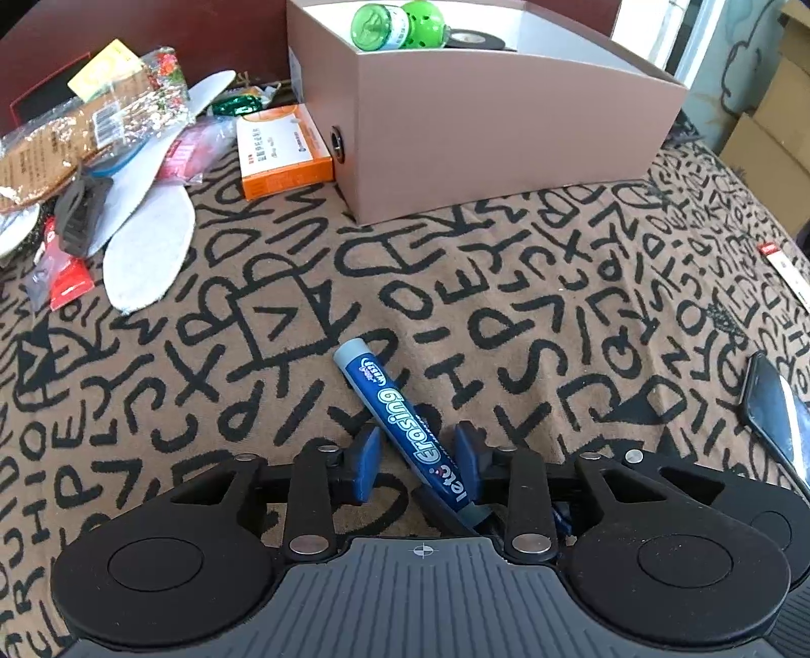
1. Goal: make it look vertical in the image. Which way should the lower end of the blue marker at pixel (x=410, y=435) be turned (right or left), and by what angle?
Turn it 36 deg left
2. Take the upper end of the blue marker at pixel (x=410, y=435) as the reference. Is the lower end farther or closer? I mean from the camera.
Closer
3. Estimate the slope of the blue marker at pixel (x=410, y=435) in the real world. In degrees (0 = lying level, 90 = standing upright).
3 deg
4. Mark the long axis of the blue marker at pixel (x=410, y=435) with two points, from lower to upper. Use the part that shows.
(x=478, y=524) and (x=345, y=342)
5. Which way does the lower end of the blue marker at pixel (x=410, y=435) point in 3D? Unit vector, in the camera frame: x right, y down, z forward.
[0.56, 0.68, -0.48]
